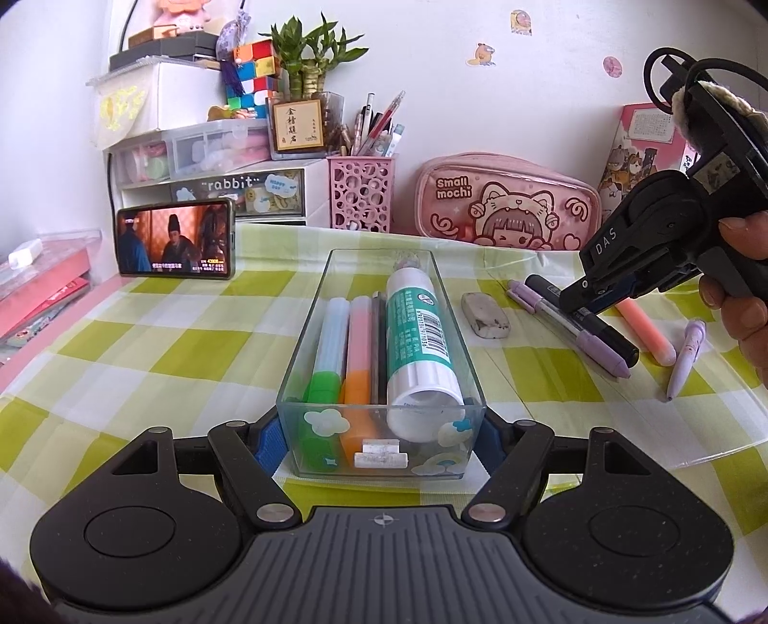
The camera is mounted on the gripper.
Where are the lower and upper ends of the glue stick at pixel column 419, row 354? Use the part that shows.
column 430, row 442 and column 406, row 266

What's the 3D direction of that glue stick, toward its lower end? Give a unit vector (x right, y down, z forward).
(0.01, 0.51, -0.86)

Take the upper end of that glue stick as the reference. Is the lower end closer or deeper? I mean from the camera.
closer

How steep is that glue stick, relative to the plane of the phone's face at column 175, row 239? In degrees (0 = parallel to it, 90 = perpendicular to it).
73°

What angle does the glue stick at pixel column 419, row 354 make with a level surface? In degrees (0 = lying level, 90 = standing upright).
2°

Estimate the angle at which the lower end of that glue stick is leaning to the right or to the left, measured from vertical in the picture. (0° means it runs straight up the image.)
to the right by 8°

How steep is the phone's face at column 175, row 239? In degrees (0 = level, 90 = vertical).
76°

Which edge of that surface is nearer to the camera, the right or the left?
the right edge

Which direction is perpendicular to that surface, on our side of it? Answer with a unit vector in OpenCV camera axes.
(-0.11, 0.25, -0.96)

